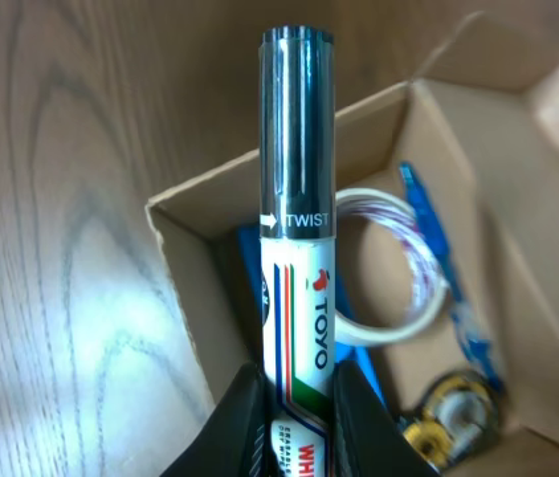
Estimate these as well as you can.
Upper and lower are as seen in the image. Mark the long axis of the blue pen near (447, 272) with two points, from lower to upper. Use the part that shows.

(492, 393) and (406, 161)

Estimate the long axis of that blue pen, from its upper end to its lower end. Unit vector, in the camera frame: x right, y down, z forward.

[0.37, 0.93, 0.05]

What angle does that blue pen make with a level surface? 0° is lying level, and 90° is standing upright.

17°

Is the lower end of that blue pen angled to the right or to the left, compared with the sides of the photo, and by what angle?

Right by 20°

